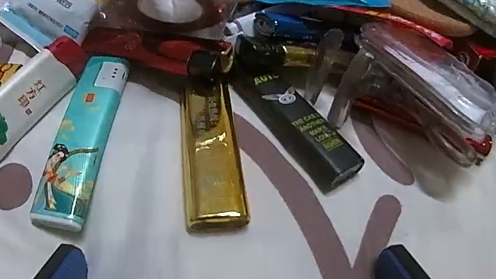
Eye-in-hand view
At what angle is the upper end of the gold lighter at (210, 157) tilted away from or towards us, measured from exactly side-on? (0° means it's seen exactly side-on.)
Away from us by 36°
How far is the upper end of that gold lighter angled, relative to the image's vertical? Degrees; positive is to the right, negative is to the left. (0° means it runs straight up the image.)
-6
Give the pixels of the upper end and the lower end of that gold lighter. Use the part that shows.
(203, 83) and (219, 231)
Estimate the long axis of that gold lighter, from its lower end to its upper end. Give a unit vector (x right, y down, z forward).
[-0.15, -0.80, 0.59]
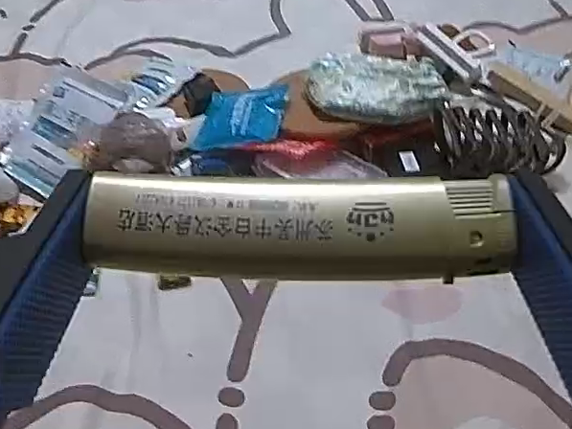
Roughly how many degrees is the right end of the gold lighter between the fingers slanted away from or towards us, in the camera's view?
Towards us by 3°
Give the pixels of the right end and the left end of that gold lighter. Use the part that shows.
(515, 221) and (84, 221)
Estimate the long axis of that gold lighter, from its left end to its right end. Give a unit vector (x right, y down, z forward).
[1.00, 0.00, -0.07]
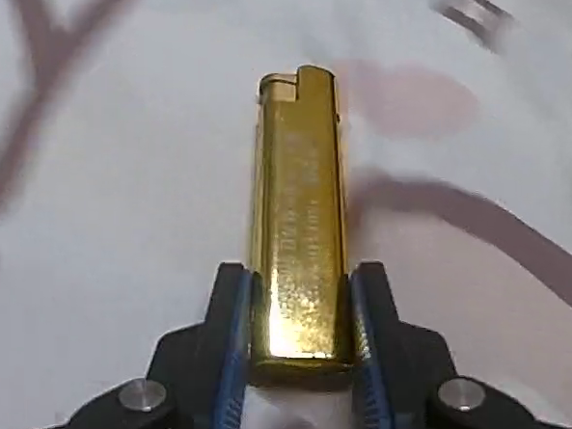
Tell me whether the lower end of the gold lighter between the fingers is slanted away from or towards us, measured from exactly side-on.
Towards us
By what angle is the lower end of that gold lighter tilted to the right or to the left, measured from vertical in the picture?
0°
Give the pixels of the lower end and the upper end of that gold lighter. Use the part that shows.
(298, 389) and (296, 65)
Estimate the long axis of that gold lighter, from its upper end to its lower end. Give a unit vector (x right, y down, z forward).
[0.00, 0.87, -0.49]
